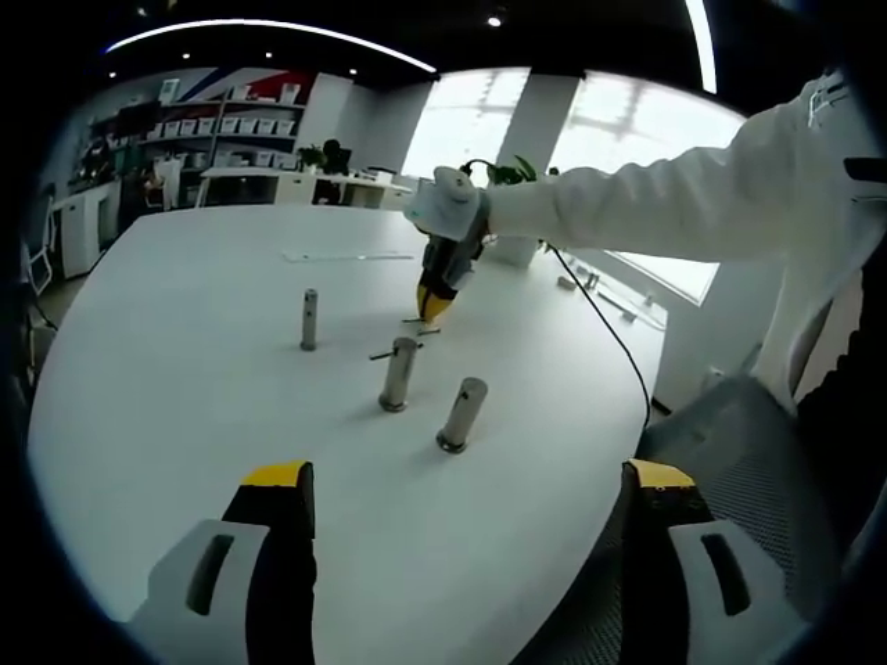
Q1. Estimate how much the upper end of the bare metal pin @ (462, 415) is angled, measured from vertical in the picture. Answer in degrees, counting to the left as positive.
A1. -24

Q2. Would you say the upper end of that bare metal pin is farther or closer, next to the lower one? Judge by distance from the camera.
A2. Closer.

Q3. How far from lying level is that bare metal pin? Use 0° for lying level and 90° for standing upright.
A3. 90°.

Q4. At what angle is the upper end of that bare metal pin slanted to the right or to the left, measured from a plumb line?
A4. 0°.

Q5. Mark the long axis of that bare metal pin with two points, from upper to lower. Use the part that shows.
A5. (479, 379) and (446, 451)

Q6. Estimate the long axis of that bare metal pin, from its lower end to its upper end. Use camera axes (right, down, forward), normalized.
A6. (0.28, -0.84, -0.47)

